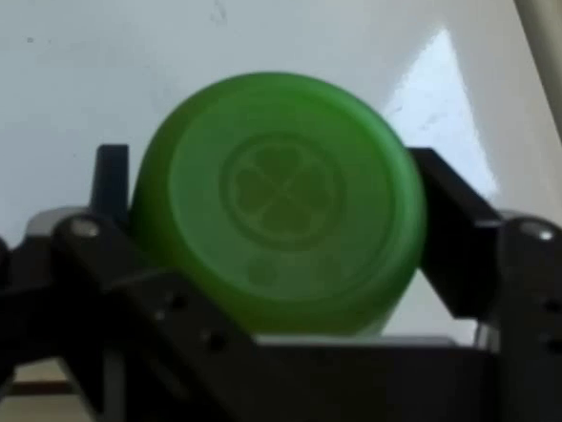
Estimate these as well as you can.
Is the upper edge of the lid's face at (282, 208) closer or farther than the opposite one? Farther.
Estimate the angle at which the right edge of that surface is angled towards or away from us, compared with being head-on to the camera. 10 deg away.
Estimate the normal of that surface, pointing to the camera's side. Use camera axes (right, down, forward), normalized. [0.16, -0.34, -0.93]
